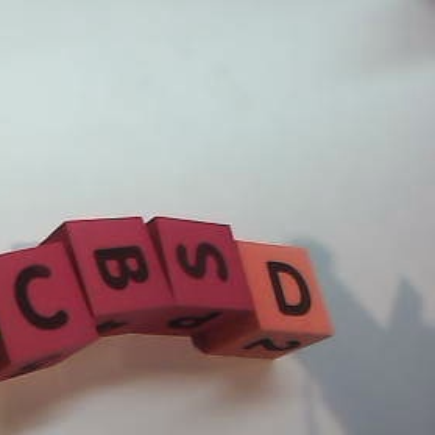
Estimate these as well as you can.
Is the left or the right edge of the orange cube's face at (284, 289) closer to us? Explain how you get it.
Normal (right, down, forward): (0.59, -0.42, -0.69)
Result: Left
